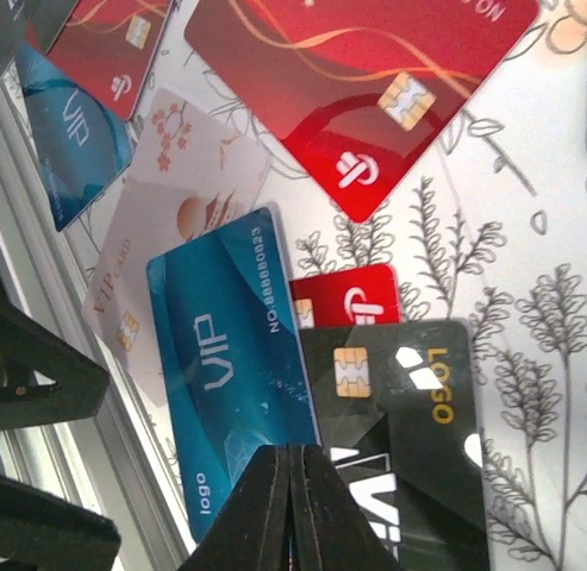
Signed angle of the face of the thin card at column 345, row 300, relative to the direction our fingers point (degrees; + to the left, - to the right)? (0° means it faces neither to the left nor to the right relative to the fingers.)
39
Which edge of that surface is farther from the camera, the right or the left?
Left.
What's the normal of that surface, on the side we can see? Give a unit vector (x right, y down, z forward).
x=-0.61, y=0.01, z=-0.79
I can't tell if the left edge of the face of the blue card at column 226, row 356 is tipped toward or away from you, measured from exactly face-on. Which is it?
Away.
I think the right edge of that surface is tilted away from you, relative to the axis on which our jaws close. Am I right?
No.
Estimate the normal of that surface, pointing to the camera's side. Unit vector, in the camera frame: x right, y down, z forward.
x=-0.61, y=0.00, z=-0.79
